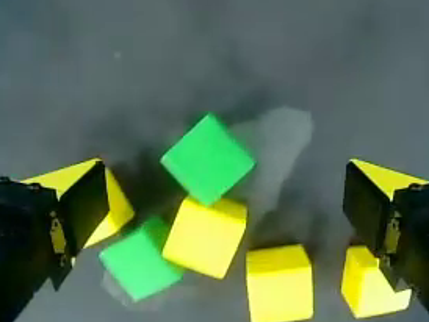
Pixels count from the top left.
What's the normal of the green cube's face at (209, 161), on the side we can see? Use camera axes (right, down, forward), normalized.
(-0.11, 0.13, -0.99)
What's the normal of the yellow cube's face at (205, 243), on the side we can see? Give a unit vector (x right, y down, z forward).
(-0.15, 0.16, -0.97)
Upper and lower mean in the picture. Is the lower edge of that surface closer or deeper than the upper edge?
Deeper.
